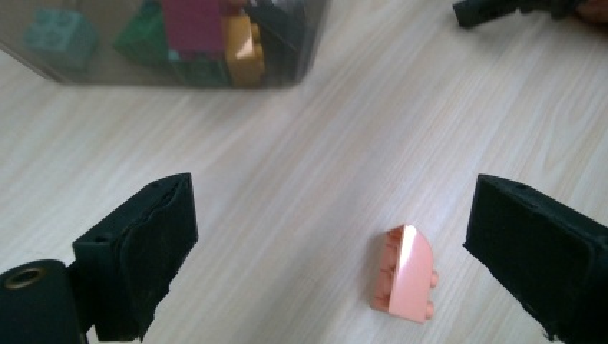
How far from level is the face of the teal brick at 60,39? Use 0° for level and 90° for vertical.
85 degrees
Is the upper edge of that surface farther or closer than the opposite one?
Closer
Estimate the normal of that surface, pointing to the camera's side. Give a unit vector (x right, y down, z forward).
[-0.01, 0.97, -0.24]
